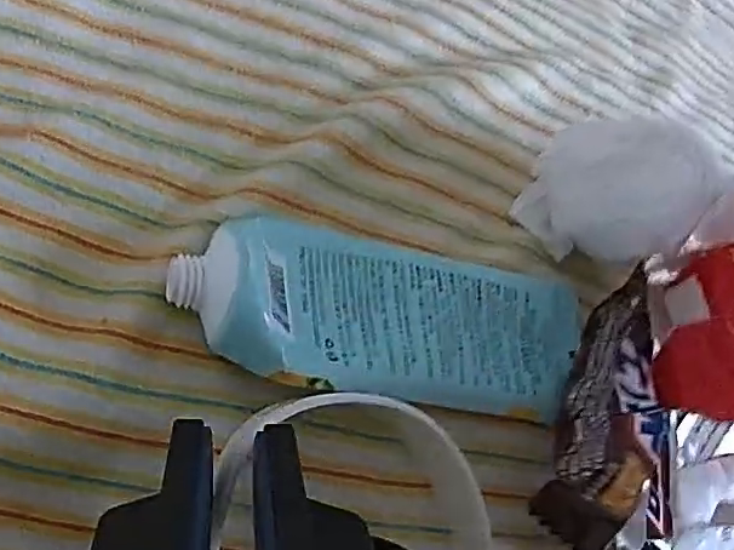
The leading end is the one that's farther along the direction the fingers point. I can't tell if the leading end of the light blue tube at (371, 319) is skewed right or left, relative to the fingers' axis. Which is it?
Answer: right
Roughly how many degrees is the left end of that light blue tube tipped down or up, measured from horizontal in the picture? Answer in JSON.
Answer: {"direction": "up", "degrees": 14}
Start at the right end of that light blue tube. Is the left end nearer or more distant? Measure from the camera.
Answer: nearer
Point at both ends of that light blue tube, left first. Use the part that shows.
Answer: (169, 269) and (571, 368)
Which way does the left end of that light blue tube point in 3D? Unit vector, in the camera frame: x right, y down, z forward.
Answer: [-0.83, -0.23, -0.51]
